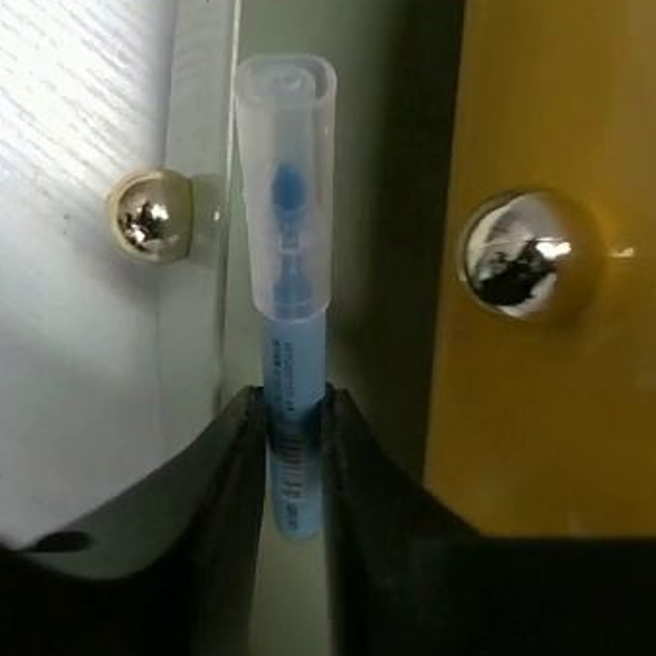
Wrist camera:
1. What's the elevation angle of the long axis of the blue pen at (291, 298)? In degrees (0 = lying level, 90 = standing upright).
32 degrees
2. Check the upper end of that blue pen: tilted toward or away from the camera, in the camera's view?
toward the camera
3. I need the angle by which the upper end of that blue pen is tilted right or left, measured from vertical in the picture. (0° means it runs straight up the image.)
left by 1 degree
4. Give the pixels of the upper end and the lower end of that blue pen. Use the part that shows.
(286, 54) and (297, 538)
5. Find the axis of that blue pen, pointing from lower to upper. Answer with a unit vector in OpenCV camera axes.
x=0.02, y=-0.72, z=-0.69
